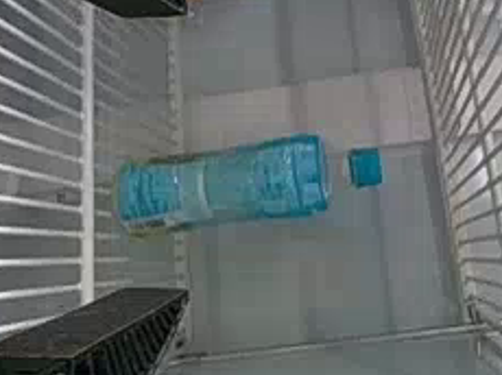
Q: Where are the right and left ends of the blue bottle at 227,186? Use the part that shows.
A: 327,171 and 116,202
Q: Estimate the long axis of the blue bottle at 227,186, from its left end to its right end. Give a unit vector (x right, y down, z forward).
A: x=0.96, y=-0.14, z=-0.24
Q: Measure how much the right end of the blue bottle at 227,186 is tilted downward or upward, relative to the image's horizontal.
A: upward by 8 degrees
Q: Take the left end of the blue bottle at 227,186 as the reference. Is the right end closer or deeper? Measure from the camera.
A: closer
